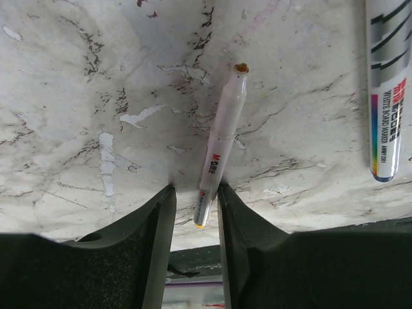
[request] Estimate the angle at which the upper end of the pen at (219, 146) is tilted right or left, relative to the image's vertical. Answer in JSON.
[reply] {"direction": "right", "degrees": 15}
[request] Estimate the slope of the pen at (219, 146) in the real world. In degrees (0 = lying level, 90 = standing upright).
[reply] 2 degrees
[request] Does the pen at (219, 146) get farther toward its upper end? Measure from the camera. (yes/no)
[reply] no
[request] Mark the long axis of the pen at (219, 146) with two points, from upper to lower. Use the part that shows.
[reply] (241, 62) and (198, 227)
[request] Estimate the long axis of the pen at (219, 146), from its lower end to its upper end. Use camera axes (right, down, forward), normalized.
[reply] x=0.13, y=-0.61, z=-0.78
